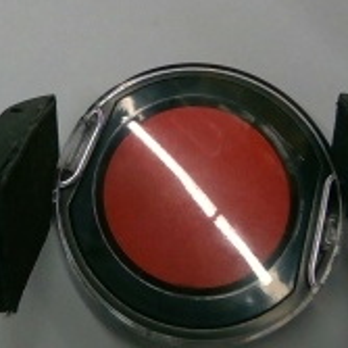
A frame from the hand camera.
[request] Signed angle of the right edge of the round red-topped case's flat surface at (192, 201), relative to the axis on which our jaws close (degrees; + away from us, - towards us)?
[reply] -3
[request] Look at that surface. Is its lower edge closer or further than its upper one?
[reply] closer
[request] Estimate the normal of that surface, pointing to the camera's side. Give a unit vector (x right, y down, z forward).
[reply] (-0.01, -0.27, -0.96)
